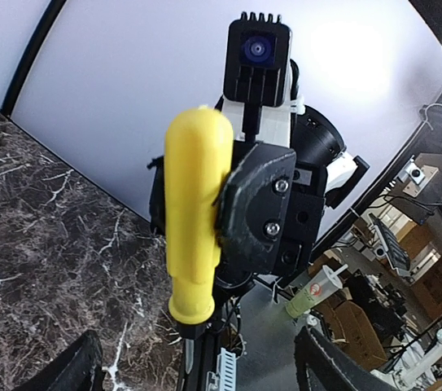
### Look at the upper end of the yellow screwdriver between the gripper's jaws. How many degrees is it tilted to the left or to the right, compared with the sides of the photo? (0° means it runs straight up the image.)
1° right.

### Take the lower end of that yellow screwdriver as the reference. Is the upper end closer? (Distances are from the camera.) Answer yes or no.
Yes.

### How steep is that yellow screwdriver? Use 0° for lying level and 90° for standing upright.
55°.

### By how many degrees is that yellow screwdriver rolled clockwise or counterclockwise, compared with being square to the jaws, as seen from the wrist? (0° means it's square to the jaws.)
2° CW.

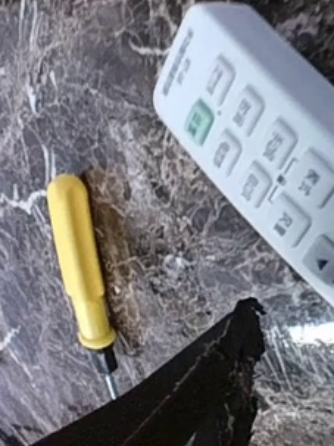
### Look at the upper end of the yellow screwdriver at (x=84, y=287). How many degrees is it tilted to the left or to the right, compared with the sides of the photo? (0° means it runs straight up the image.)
13° left.

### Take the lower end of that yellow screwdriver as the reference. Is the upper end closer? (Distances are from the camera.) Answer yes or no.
Yes.

